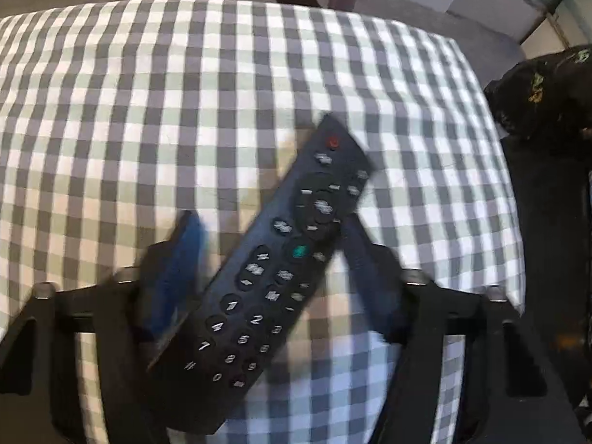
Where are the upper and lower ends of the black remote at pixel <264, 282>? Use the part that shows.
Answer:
<355, 127> and <160, 422>
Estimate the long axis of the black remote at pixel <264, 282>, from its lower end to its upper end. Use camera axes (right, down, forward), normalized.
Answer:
x=0.48, y=-0.81, z=0.34
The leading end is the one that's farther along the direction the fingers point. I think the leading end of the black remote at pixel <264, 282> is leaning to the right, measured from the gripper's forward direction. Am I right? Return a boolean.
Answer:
True
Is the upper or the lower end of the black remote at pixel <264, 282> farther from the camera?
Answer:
The upper end.
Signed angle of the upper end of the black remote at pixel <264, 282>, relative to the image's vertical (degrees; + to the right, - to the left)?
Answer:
33
